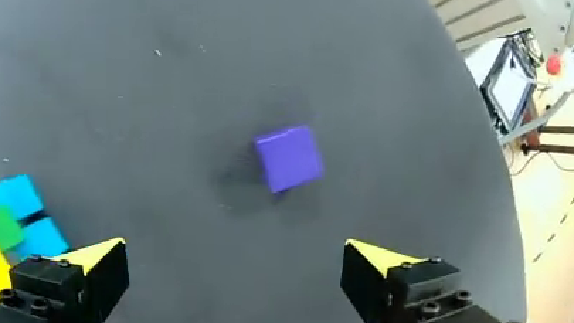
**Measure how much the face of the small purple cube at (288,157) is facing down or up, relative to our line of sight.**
down by 5°

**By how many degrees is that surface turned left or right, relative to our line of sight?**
right by 9°

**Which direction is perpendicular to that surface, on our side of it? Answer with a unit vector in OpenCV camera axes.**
x=0.16, y=0.10, z=-0.98

